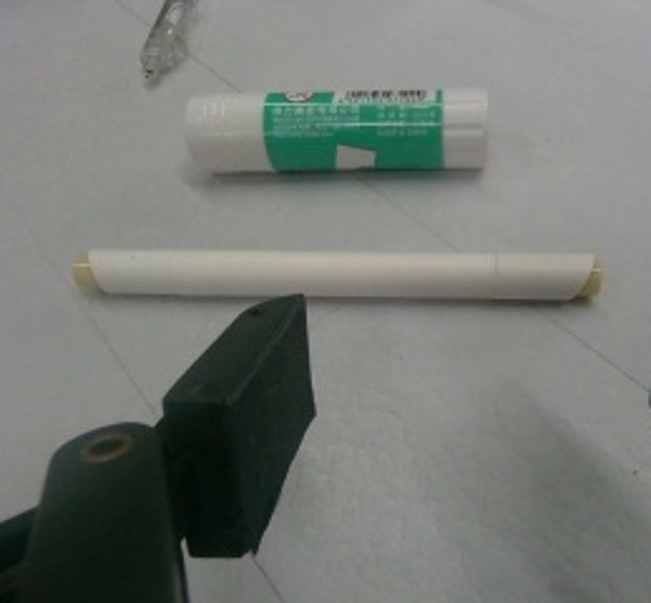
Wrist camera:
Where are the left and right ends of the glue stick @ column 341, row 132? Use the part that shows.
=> column 186, row 136 and column 486, row 129
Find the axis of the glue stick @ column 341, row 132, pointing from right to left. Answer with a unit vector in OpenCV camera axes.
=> (-0.97, 0.01, 0.23)
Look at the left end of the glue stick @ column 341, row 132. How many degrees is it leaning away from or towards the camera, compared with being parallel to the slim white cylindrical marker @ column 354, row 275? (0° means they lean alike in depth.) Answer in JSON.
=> {"direction": "towards", "degrees": 1}
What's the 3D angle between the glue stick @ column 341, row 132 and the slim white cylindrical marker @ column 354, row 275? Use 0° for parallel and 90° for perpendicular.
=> 1 deg
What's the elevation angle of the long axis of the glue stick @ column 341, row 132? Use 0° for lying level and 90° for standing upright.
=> 0 deg
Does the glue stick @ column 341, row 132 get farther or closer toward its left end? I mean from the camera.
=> farther
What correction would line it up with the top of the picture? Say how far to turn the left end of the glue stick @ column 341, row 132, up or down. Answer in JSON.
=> {"turn": "up", "degrees": 1}
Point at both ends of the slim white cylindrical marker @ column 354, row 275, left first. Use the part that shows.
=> column 74, row 273 and column 601, row 278
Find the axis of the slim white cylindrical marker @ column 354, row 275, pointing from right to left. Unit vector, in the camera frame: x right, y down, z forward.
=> (-0.97, -0.01, 0.24)
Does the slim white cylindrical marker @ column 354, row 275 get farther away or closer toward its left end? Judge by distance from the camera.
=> farther away
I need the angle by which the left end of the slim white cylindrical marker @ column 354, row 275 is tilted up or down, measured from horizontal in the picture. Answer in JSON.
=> {"direction": "up", "degrees": 1}
